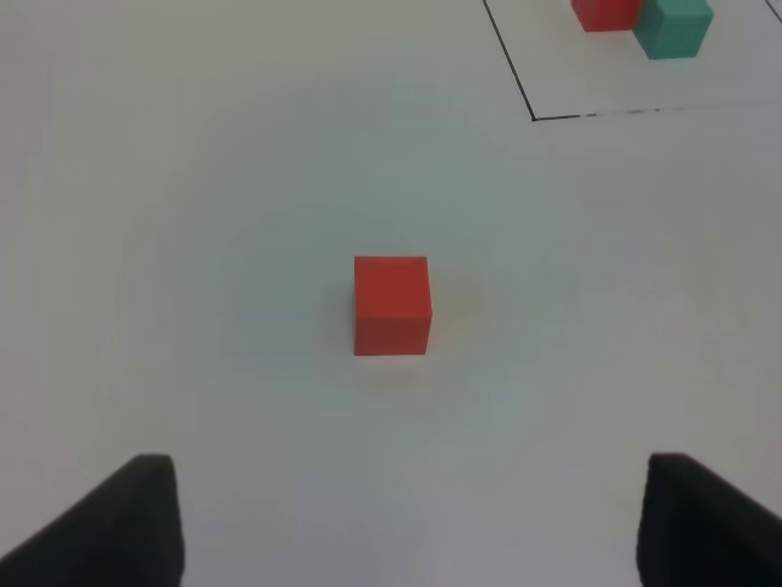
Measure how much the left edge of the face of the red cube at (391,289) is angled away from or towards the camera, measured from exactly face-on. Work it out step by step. Normal (right, down, forward): [0.03, -0.55, -0.83]
Result: 2 degrees towards the camera
